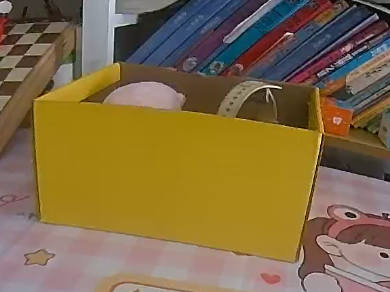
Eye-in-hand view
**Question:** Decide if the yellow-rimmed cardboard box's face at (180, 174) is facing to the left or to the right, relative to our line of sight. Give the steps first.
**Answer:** Normal (right, down, forward): [-0.20, 0.31, -0.93]
Result: Left.

